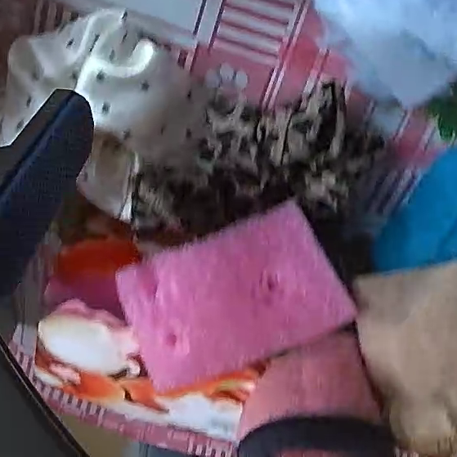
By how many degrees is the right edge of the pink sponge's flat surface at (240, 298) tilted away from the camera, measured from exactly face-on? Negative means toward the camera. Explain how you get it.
Normal (right, down, forward): x=-0.20, y=-0.17, z=-0.96
Result: -11
